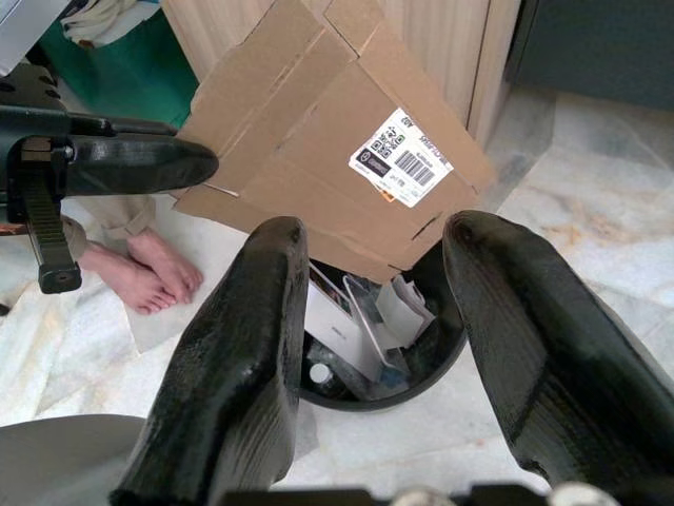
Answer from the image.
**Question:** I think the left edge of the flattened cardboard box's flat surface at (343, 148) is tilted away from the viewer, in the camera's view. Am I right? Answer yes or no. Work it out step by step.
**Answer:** Normal (right, down, forward): x=0.40, y=0.75, z=-0.53
Result: No.

